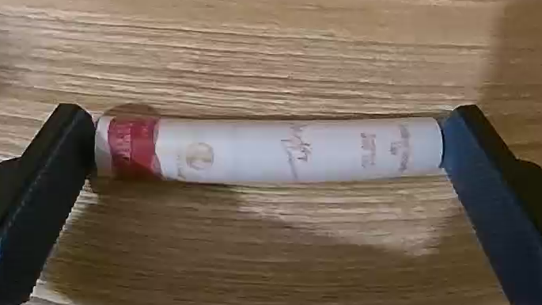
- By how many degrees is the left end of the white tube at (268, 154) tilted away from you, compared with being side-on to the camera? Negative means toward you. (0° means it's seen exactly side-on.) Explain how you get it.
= Ends: left (95, 144); right (442, 149)
Axis, right to left (right, down, forward): (-1.00, -0.01, -0.08)
Result: -5
